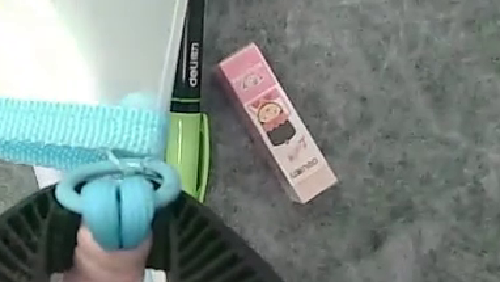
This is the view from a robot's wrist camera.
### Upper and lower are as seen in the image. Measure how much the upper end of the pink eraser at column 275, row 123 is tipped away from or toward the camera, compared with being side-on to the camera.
6° toward the camera

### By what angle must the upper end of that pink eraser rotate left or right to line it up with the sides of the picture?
turn it 31° right

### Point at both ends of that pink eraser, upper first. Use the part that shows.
column 233, row 53 and column 318, row 195

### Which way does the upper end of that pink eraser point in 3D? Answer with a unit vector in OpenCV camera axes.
[-0.50, -0.86, -0.11]

